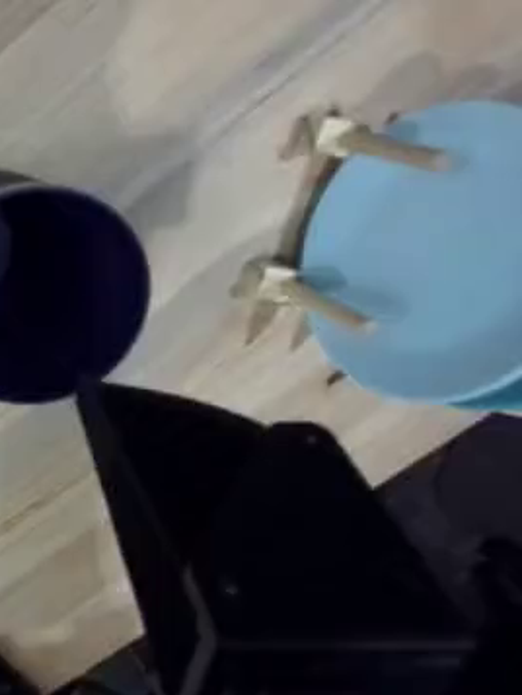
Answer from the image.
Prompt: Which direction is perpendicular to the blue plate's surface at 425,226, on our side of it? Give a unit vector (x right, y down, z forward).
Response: x=-0.74, y=-0.01, z=-0.68

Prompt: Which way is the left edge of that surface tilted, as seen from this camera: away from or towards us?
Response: away

